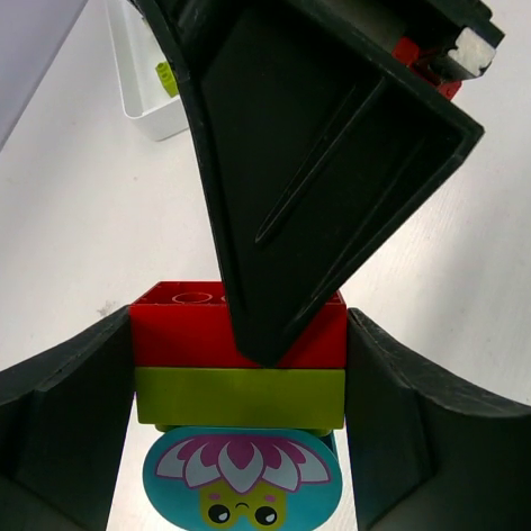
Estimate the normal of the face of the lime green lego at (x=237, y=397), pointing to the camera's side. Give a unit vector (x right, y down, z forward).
x=-0.06, y=0.19, z=-0.98
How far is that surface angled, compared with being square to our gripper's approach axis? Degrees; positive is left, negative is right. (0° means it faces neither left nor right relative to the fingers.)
6
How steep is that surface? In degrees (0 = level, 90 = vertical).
32°.
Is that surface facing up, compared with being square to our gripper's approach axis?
Yes.
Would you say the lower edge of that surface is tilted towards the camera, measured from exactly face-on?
No.
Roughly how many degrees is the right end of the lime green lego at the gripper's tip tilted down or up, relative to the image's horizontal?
Down by 2°.
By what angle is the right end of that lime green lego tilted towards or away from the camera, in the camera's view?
Towards by 7°.
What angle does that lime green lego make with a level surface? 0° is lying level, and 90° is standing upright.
13°.
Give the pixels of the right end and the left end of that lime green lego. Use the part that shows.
(x=345, y=401) and (x=133, y=395)
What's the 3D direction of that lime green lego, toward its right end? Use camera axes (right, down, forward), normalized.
x=1.00, y=0.00, z=-0.06
